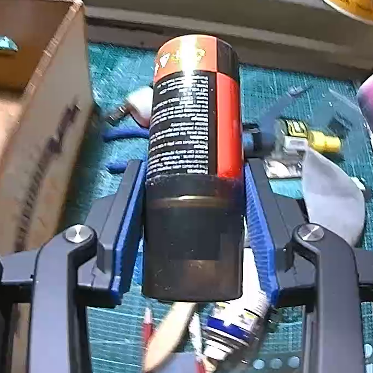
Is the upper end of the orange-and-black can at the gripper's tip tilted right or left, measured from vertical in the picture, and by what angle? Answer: 0°
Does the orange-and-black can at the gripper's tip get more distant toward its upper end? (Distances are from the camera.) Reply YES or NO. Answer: YES
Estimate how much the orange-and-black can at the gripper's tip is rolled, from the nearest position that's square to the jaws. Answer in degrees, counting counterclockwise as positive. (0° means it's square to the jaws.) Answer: 0
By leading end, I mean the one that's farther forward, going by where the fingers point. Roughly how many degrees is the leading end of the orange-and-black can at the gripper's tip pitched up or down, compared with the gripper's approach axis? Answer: 49° up
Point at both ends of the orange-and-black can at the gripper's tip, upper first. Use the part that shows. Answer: (194, 35) and (193, 301)
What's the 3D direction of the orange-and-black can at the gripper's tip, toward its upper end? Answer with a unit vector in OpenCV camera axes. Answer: x=0.01, y=-0.99, z=0.15
